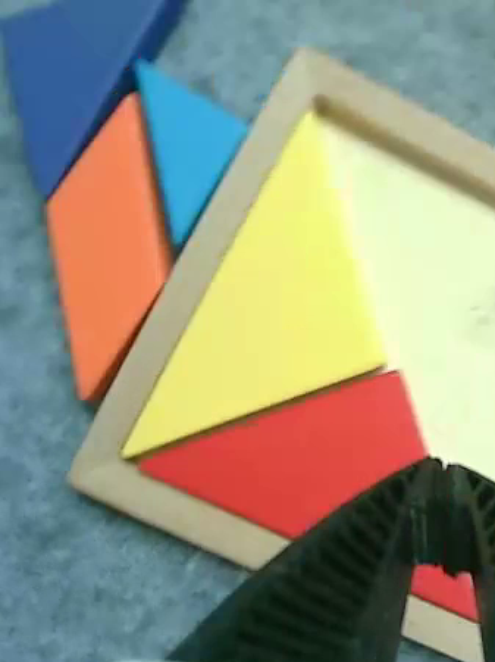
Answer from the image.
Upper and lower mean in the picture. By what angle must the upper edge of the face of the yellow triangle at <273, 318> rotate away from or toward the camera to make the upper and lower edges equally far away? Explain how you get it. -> Normal (right, down, forward): x=-0.28, y=-0.08, z=-0.96
Result: Turn it 6° toward the camera.
